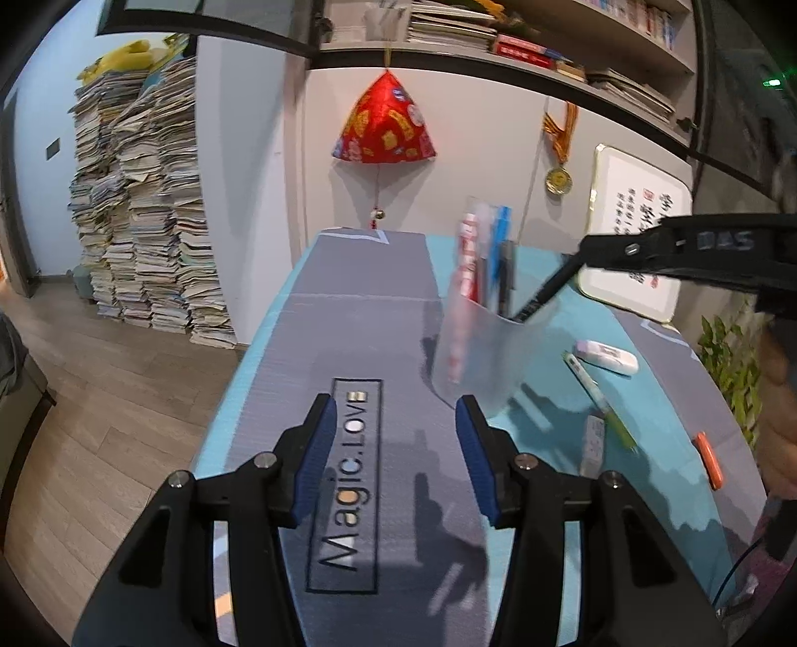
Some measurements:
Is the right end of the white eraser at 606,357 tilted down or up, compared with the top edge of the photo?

Down

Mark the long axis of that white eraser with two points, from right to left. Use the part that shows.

638,367 and 574,346

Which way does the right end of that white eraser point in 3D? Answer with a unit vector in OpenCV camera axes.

x=0.90, y=0.28, z=-0.34

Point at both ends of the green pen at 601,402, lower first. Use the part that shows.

635,453 and 564,352

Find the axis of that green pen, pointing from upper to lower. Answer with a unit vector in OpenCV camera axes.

x=0.24, y=0.62, z=-0.75

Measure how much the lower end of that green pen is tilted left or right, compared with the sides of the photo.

Right by 35°

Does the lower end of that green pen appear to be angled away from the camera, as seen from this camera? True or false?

False

